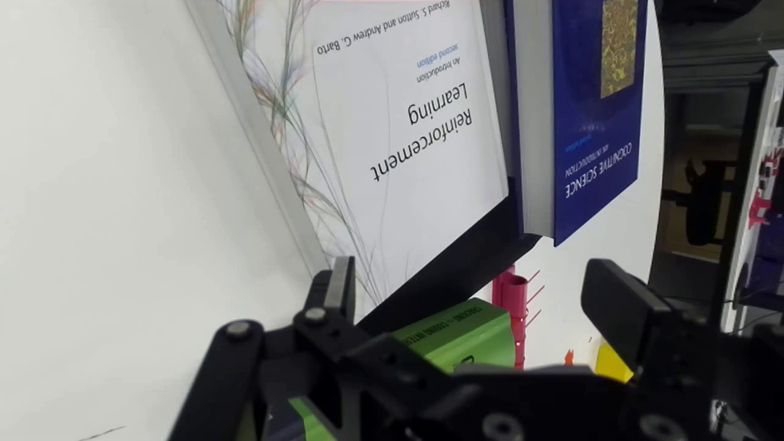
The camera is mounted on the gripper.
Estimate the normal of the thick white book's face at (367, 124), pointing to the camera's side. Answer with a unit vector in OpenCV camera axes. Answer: [0.67, 0.18, -0.72]
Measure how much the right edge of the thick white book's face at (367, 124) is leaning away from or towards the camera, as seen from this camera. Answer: away by 39 deg
